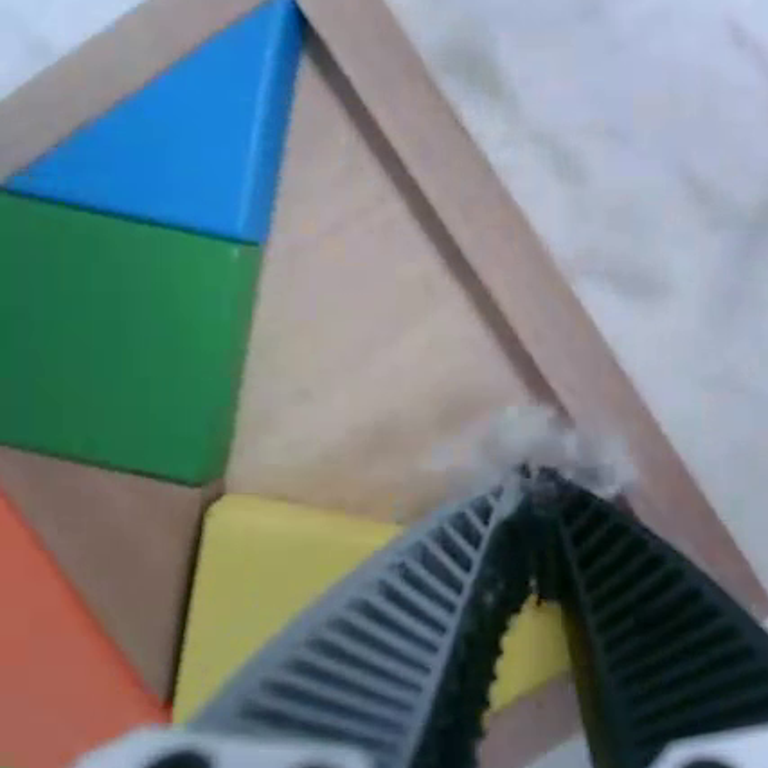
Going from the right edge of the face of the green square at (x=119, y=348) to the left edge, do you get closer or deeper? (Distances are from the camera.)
Deeper
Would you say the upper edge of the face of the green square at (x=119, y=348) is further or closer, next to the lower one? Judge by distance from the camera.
Closer
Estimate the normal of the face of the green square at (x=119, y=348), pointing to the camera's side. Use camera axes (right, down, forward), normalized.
[-0.22, 0.19, -0.96]
